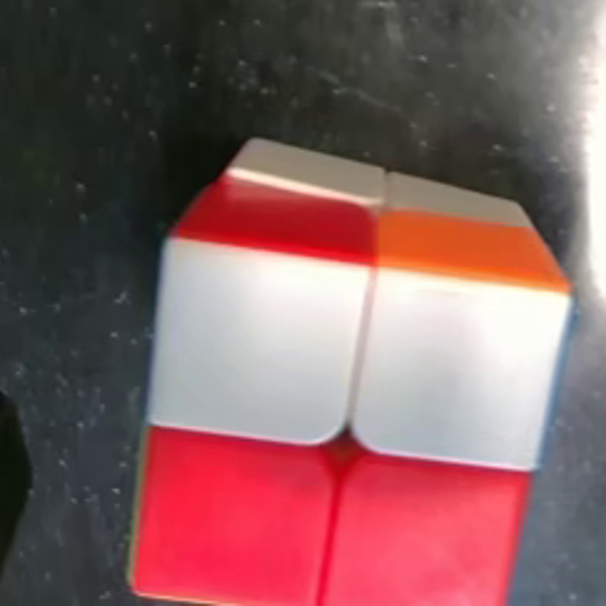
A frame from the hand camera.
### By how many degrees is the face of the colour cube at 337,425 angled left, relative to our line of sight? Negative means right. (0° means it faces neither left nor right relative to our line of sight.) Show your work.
Normal (right, down, forward): (-0.06, 0.33, -0.94)
Result: 1

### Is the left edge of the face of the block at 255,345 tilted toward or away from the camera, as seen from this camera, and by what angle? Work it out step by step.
Normal (right, down, forward): (-0.06, 0.33, -0.94)
Result: 7° away

